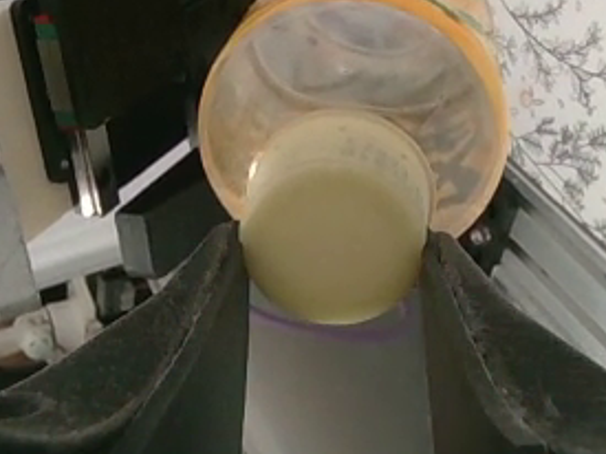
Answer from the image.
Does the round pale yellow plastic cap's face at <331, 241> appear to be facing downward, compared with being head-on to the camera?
yep
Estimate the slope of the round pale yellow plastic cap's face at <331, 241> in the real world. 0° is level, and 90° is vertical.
62°
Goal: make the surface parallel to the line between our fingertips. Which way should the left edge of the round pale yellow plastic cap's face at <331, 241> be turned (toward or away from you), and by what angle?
turn it 2° away from me
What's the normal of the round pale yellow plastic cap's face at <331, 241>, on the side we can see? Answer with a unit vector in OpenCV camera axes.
[-0.02, 0.27, -0.96]
